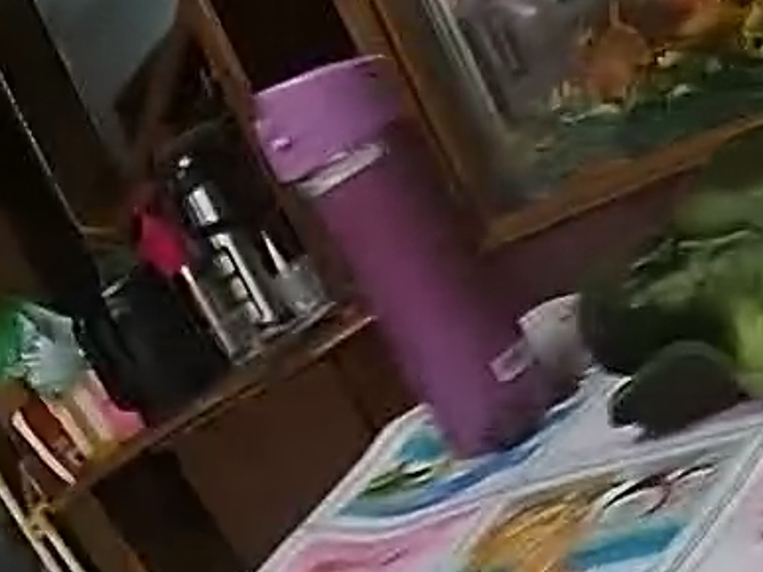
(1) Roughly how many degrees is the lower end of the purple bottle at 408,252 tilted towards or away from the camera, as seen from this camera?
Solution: 4° away
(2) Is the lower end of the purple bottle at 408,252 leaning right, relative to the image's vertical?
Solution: yes
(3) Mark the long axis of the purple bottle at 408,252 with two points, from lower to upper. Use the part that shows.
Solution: 516,444 and 308,61
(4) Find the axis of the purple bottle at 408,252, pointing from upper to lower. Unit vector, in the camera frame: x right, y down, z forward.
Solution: [0.52, 0.85, 0.09]
